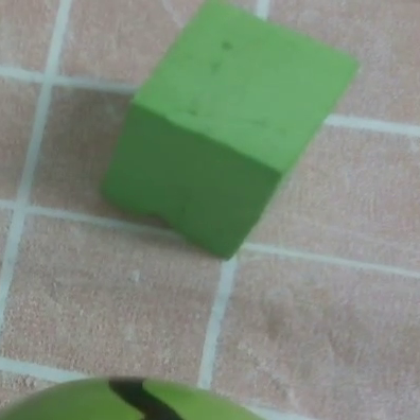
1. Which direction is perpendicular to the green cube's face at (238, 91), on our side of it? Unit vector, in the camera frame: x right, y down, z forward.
[0.28, -0.53, -0.80]
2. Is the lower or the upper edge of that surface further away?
upper
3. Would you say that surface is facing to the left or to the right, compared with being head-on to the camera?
right
